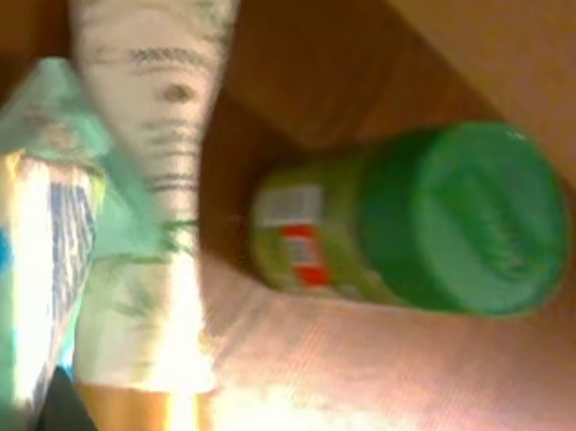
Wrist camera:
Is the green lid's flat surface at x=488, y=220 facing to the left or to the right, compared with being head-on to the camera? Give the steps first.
Normal (right, down, forward): (0.61, -0.08, -0.78)
Result: To the right

